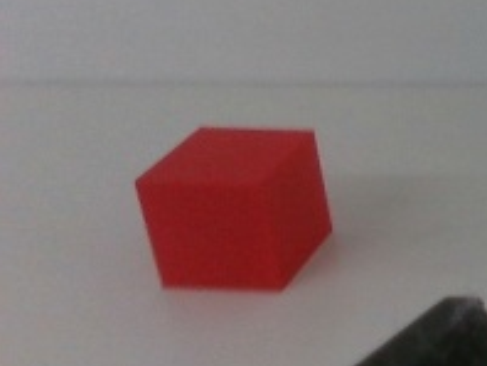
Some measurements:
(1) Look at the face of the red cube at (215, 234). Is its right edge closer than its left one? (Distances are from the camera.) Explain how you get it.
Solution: Normal (right, down, forward): [-0.42, 0.48, -0.77]
Result: Yes.
